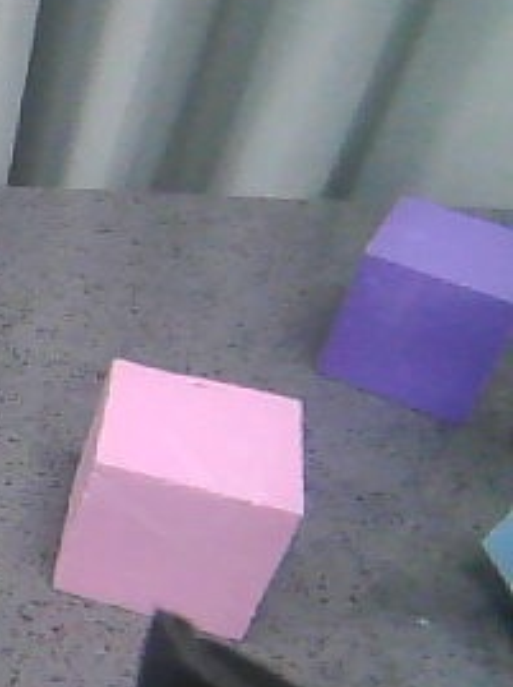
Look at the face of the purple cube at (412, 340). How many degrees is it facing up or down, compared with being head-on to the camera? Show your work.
Normal (right, down, forward): x=-0.30, y=0.45, z=-0.84
Result: 28 deg down.
